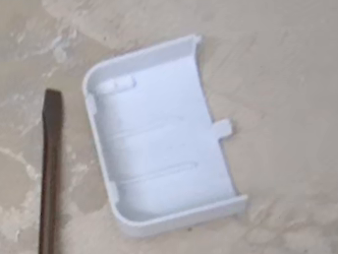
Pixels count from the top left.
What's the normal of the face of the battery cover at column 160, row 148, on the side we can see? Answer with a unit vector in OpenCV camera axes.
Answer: (0.09, -0.51, -0.86)
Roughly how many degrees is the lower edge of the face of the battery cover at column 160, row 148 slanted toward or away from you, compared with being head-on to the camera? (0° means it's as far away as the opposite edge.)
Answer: toward by 29°
